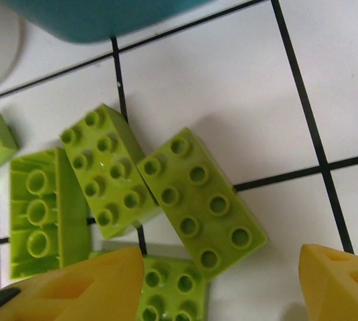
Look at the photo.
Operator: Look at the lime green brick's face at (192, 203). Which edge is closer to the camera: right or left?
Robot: the right edge
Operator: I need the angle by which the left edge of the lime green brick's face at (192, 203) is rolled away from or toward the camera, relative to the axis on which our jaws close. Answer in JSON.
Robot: {"direction": "away", "degrees": 12}
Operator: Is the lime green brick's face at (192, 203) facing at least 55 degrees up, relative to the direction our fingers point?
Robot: no
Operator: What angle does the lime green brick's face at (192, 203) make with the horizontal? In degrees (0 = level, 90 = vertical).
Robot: 2 degrees
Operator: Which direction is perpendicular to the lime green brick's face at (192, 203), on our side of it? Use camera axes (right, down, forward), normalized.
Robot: x=-0.34, y=-0.20, z=-0.92
